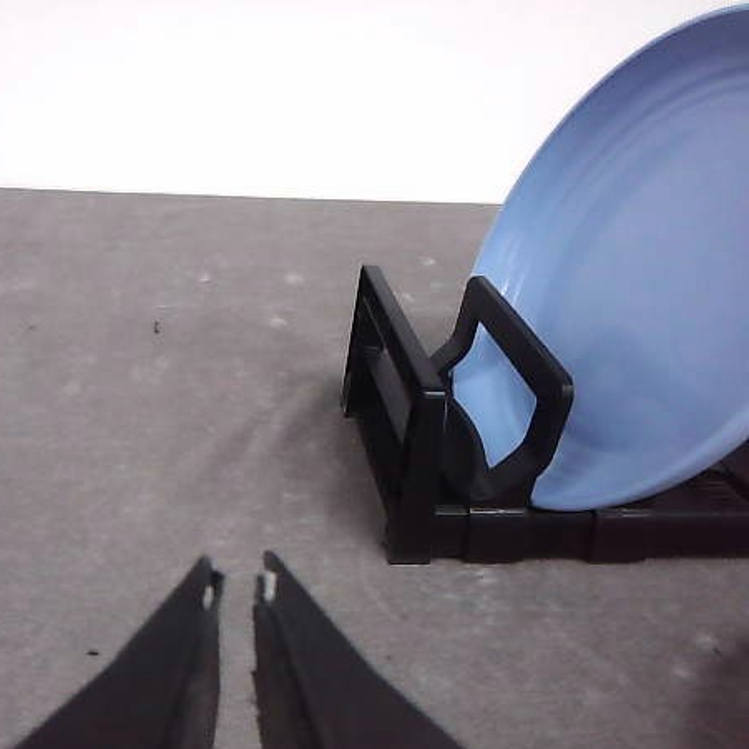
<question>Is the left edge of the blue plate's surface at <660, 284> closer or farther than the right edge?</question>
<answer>farther</answer>
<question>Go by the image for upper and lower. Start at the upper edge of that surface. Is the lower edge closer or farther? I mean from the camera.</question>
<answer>closer</answer>
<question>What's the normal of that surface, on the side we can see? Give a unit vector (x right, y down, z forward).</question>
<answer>(-0.87, -0.29, -0.41)</answer>
